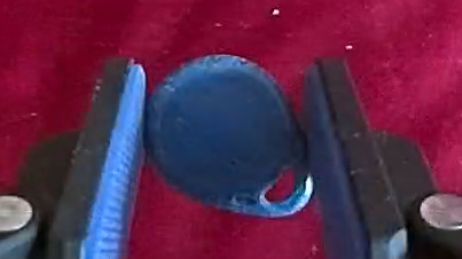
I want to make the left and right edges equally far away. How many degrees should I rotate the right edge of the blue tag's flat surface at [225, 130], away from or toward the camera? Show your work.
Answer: Normal (right, down, forward): [0.06, 0.06, -1.00]
Result: Turn it 3 degrees toward the camera.
